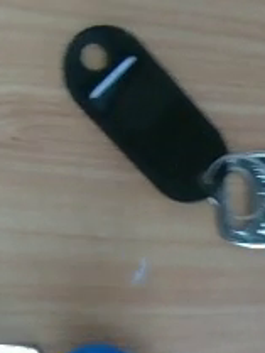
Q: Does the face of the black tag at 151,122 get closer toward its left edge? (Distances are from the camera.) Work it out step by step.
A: Normal (right, down, forward): [0.12, -0.05, -0.99]
Result: yes
